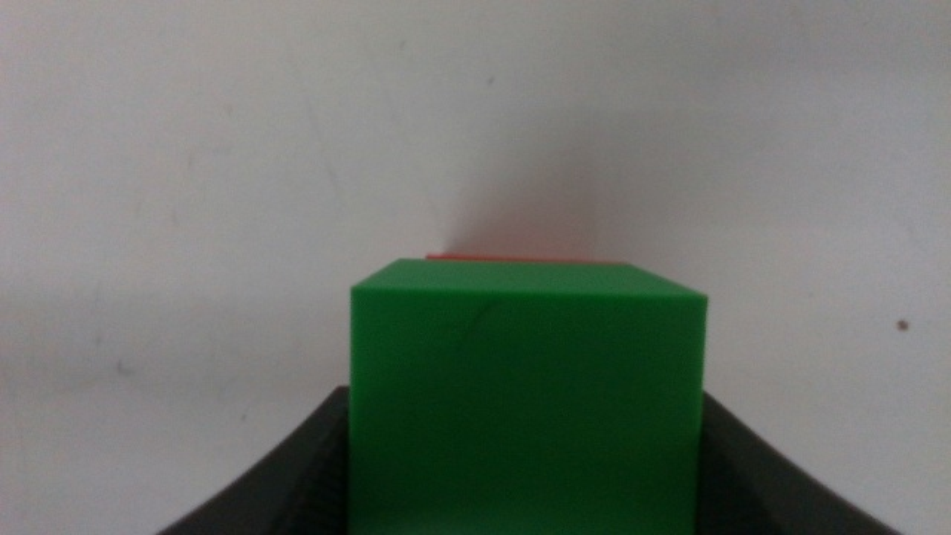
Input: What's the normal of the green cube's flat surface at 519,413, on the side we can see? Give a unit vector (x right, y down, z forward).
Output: x=0.00, y=0.06, z=-1.00
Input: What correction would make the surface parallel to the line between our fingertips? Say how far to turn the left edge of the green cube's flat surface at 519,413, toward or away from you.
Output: 0 degrees
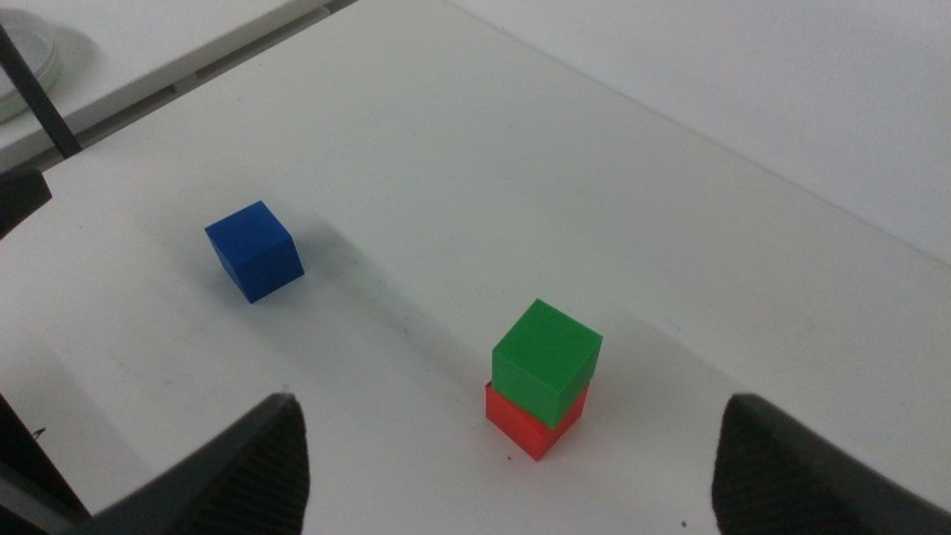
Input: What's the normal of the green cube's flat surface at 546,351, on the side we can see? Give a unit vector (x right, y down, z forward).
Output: x=0.02, y=-0.58, z=-0.82
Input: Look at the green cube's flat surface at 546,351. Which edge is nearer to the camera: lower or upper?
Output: Lower
